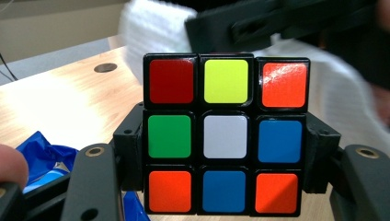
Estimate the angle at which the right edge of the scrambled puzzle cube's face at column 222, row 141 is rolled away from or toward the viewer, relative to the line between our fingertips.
2 deg toward the viewer
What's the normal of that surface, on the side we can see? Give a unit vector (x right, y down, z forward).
(-0.03, 0.05, -1.00)
